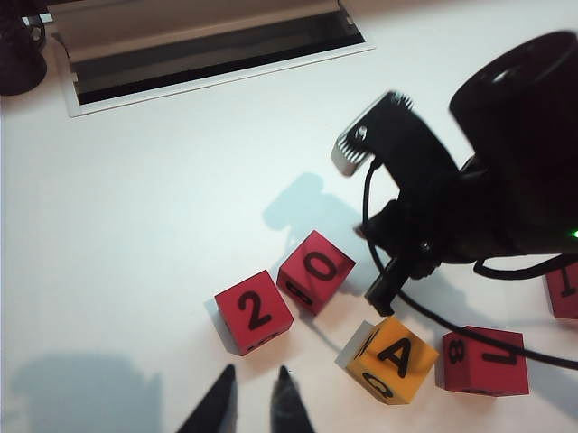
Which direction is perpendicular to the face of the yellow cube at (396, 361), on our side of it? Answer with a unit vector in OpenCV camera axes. [0.09, -0.43, -0.90]
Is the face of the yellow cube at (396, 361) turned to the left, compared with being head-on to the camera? No.
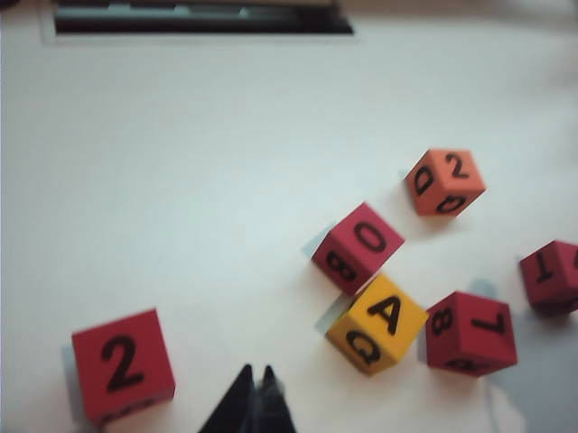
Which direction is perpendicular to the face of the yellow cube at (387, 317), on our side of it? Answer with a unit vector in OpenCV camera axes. [0.26, -0.51, -0.82]
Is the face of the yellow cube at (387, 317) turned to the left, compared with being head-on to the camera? No.
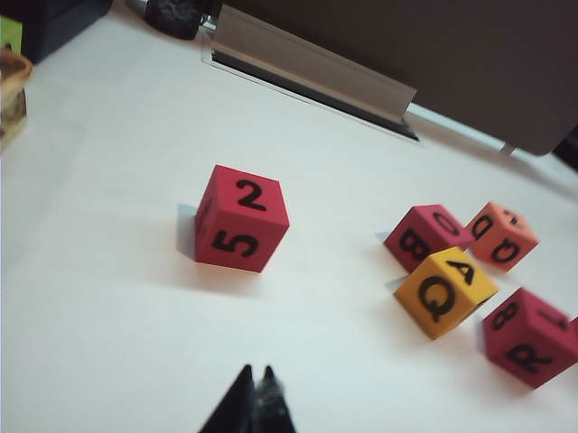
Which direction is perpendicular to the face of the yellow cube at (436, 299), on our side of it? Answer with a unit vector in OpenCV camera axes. [-0.72, 0.06, -0.69]
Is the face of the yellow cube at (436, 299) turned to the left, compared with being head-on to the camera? Yes.
